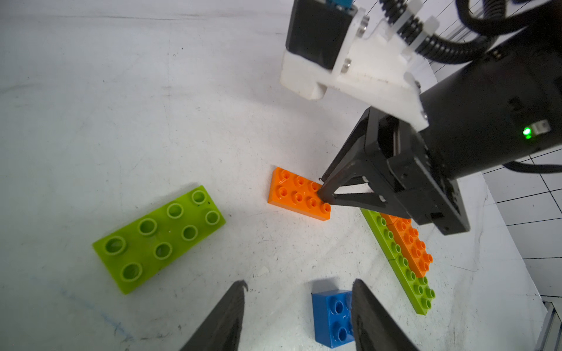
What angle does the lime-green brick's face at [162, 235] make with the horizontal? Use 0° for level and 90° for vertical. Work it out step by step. Normal (right, down, forward): [0.50, -0.36, -0.79]
Up: [0.48, -0.36, -0.80]
Result: 1 deg.
